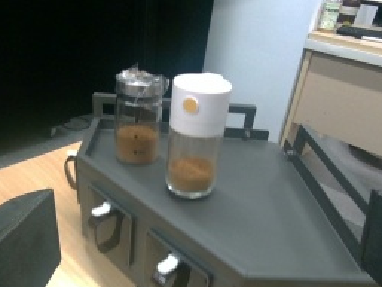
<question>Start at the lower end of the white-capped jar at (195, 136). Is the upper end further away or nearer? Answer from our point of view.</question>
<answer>Nearer.</answer>
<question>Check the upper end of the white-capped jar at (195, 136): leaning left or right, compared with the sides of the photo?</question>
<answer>Right.</answer>
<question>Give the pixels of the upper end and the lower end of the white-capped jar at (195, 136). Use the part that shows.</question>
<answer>(204, 72) and (186, 197)</answer>
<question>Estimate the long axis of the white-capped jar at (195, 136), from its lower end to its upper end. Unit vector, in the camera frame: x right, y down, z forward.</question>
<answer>[0.12, -0.89, -0.43]</answer>
